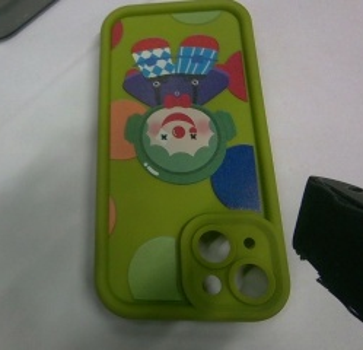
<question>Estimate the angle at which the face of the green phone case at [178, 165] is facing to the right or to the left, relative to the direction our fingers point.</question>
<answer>9° left</answer>
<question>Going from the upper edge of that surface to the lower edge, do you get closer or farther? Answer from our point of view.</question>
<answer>Closer</answer>
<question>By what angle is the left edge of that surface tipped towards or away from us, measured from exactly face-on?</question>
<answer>5° towards</answer>
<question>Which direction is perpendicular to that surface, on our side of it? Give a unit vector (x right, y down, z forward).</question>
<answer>x=0.09, y=-0.30, z=-0.95</answer>
